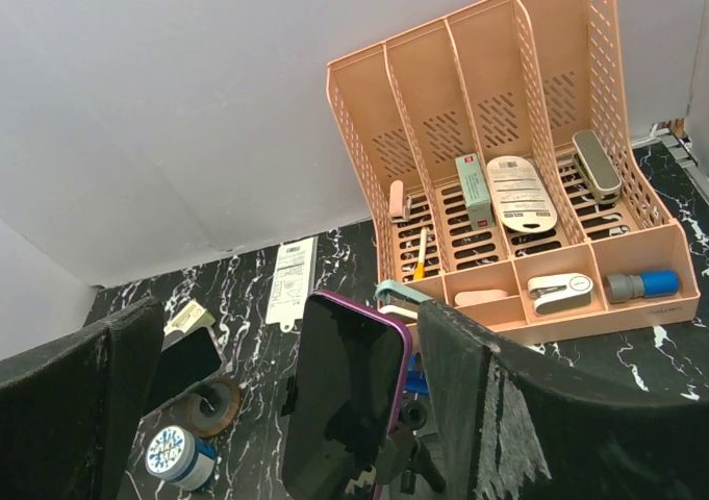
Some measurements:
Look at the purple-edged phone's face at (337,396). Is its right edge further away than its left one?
No
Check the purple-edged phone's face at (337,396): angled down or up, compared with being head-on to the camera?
Down
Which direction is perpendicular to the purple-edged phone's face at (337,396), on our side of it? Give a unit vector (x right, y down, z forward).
[-0.60, 0.08, -0.79]
